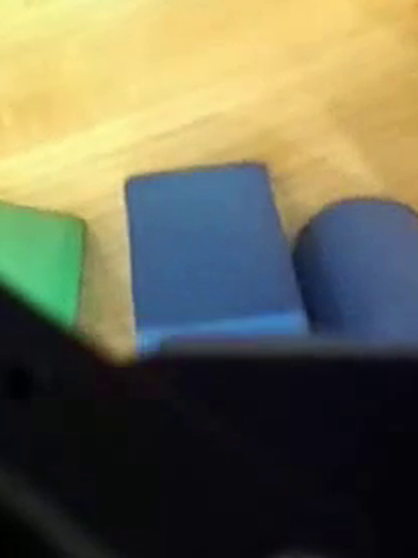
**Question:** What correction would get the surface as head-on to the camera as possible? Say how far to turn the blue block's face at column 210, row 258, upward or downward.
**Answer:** Turn it down by 60°

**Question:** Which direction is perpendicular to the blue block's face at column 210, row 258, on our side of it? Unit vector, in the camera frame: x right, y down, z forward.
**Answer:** (-0.17, -0.85, -0.51)

